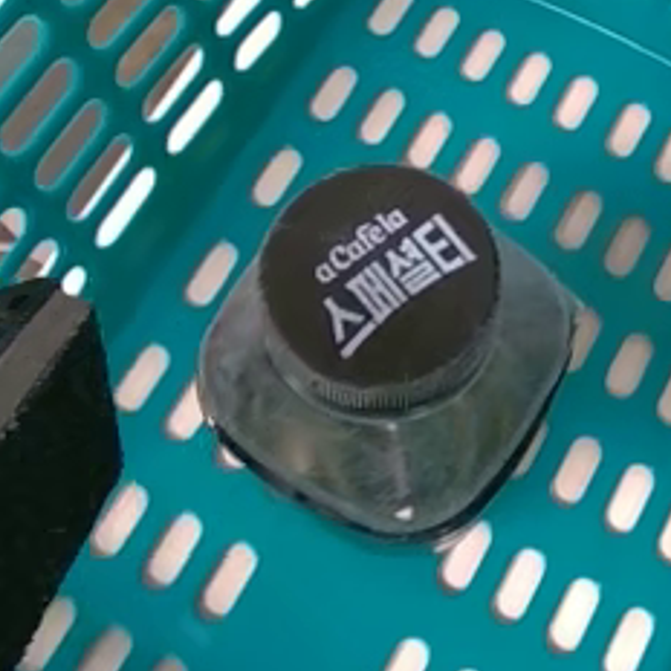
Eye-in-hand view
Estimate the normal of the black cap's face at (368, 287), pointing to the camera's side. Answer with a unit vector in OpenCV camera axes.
[-0.05, -0.25, -0.97]
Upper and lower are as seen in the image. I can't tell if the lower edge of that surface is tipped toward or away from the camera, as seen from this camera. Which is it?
toward the camera
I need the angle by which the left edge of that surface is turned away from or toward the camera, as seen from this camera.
away from the camera by 1°
